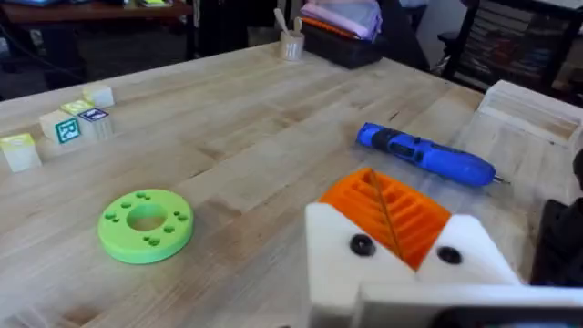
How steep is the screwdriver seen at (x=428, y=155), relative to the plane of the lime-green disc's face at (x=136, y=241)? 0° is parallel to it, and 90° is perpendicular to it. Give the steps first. Ends: right (x=506, y=186); left (x=360, y=128)
Axis, left to right (right, down, forward): x=0.86, y=0.40, z=-0.31
Other normal: x=0.15, y=-0.79, z=-0.59
Result: 0 degrees
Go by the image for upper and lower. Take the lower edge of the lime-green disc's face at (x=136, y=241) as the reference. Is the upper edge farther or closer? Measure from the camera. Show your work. Normal (right, down, forward): x=0.15, y=-0.79, z=-0.59
Result: farther
